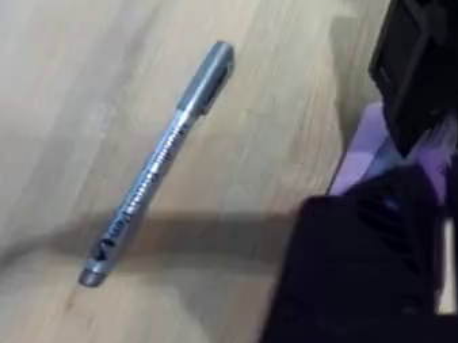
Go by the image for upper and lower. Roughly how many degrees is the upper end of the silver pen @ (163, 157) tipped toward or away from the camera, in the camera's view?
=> 0 degrees.
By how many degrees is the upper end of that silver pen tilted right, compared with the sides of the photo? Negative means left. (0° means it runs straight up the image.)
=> 30
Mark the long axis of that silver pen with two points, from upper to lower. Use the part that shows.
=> (229, 44) and (87, 286)
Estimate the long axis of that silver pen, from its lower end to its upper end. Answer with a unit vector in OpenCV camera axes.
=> [0.44, -0.90, 0.02]
